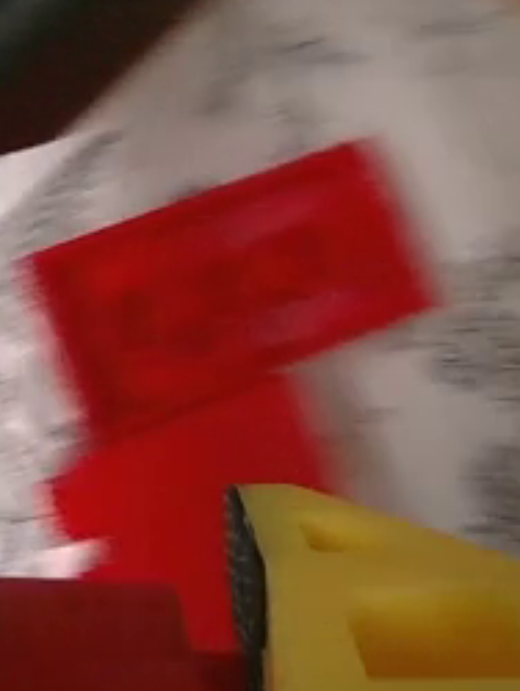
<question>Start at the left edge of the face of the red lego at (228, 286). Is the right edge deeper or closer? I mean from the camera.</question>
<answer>deeper</answer>
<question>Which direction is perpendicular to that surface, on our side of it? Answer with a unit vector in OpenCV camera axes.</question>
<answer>x=0.23, y=-0.06, z=-0.97</answer>
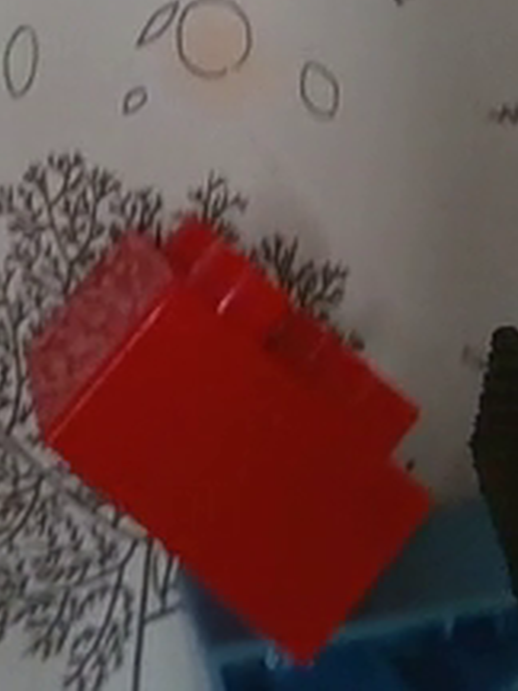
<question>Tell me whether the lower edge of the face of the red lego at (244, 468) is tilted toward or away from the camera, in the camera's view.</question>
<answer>away from the camera</answer>
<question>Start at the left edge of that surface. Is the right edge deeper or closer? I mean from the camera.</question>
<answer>deeper</answer>
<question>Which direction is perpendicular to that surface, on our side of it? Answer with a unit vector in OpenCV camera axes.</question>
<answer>x=0.17, y=0.26, z=-0.95</answer>
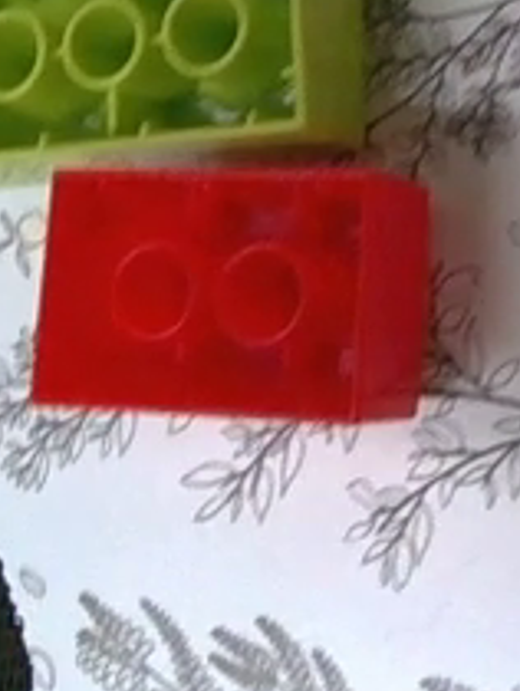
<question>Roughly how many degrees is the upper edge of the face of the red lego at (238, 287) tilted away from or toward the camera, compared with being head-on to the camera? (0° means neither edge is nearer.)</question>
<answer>6° away from the camera</answer>
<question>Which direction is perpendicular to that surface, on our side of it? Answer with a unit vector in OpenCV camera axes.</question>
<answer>x=-0.45, y=-0.05, z=-0.89</answer>
